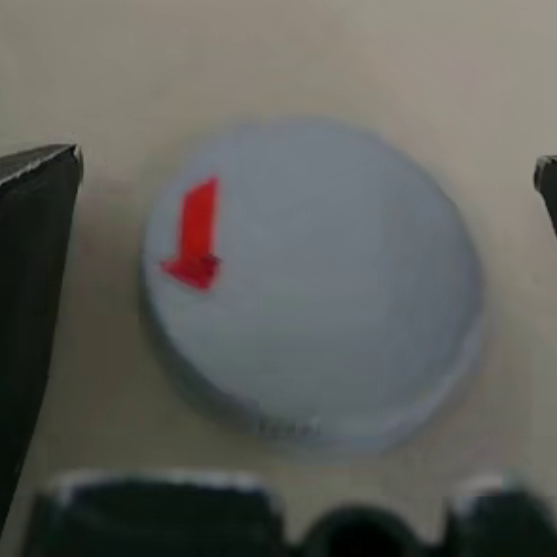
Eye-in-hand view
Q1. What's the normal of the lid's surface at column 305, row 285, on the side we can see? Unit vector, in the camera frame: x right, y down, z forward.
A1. [0.17, -0.46, -0.87]

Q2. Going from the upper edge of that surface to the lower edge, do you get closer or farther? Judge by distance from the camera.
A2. closer

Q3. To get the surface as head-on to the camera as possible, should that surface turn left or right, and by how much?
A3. turn it 13° left

